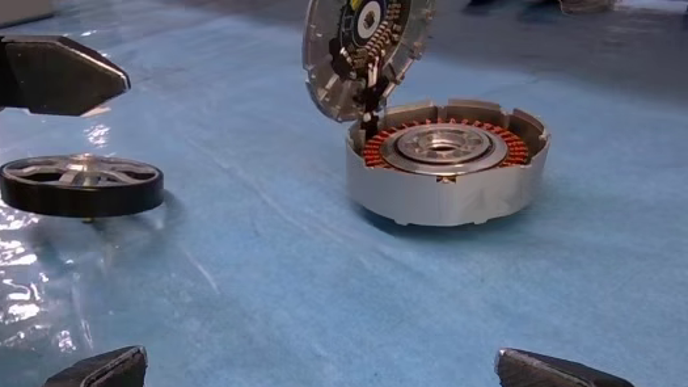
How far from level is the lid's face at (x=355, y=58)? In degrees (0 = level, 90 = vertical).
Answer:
83°.
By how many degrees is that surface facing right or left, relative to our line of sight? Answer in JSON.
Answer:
{"direction": "right", "degrees": 39}
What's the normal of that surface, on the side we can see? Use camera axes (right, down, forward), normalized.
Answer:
[0.62, 0.24, -0.75]
